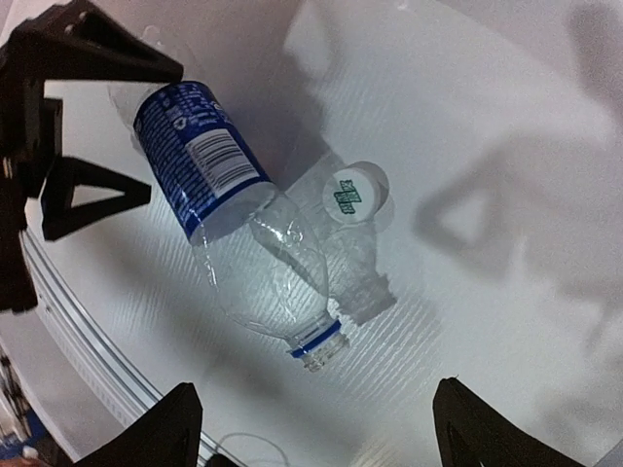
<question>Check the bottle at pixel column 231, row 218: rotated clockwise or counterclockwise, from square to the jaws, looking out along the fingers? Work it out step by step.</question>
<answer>Ends: upper column 147, row 65; lower column 324, row 365
Axis, lower to upper (right, down, forward): (-0.53, -0.85, 0.02)
Fingers: (0.00, -0.42, 0.91)
Result: Counterclockwise.</answer>
